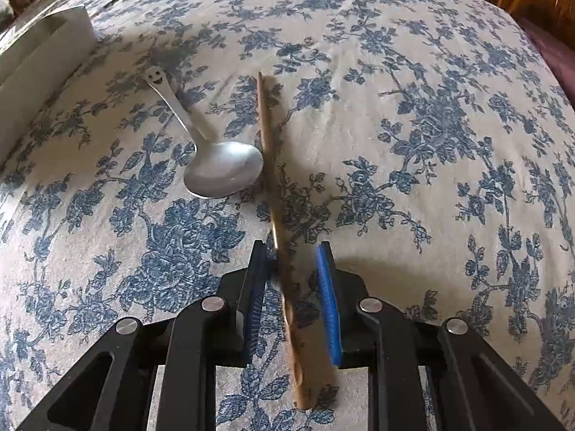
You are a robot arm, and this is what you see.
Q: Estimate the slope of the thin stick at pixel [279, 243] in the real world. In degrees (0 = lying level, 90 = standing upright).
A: 0 degrees
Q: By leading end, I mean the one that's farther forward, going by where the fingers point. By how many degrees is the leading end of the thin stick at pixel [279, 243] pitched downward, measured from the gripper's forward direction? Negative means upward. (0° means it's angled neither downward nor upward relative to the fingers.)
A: -43
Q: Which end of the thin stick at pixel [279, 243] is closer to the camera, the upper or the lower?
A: the lower end
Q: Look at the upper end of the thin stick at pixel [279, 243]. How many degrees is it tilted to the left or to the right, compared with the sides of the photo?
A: to the left by 8 degrees
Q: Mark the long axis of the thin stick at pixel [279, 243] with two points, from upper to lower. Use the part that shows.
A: [259, 72] and [304, 410]
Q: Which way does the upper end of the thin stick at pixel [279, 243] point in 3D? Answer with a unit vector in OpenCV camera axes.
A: [-0.13, -0.90, 0.42]
